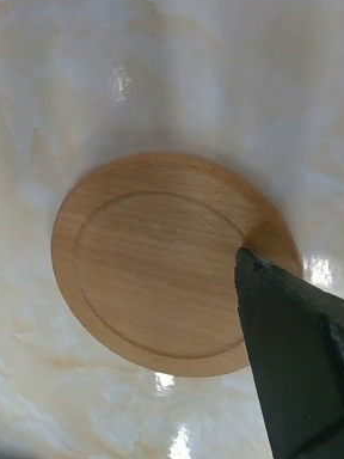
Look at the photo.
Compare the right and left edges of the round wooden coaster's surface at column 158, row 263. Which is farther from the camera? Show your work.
Normal (right, down, forward): [-0.26, 0.45, -0.85]
Result: The left edge.
